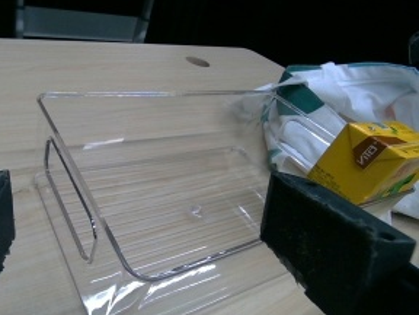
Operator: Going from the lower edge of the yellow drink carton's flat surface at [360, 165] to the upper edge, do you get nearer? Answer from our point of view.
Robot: yes
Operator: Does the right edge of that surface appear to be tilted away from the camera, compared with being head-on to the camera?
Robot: no
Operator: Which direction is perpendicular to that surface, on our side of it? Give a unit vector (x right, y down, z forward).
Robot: [-0.63, 0.13, -0.76]
